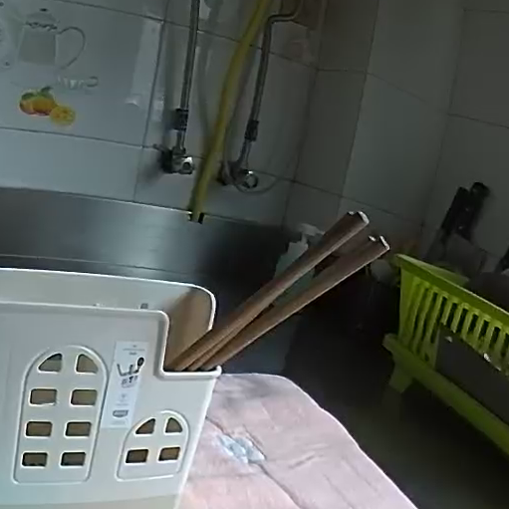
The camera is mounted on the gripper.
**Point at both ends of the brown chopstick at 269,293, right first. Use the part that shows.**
363,213 and 175,375

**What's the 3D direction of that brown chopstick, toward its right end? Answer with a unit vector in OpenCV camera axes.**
[0.68, -0.64, -0.37]

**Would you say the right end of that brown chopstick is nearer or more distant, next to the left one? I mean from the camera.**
Nearer

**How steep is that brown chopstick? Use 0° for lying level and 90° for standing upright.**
57°

